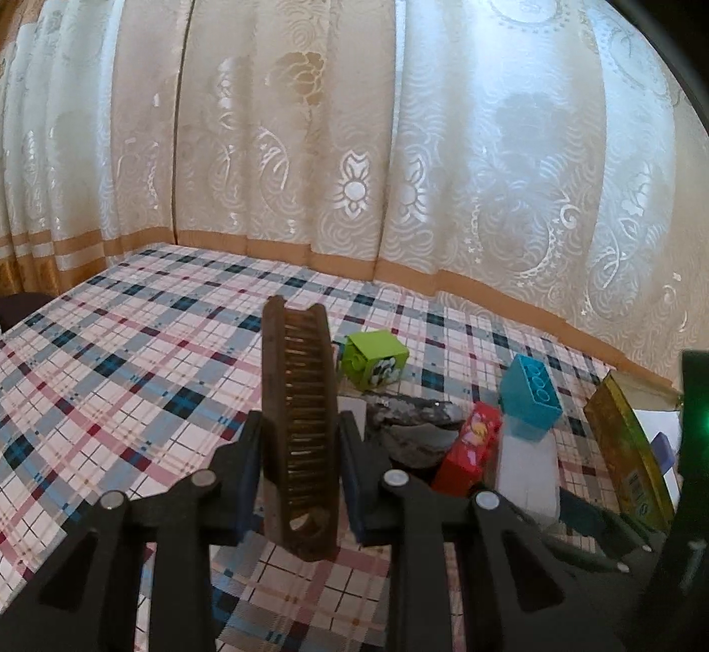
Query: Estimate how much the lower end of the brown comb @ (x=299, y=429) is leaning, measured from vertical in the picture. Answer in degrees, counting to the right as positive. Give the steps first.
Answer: Ends: lower (x=302, y=561); upper (x=296, y=295)
Result: 1
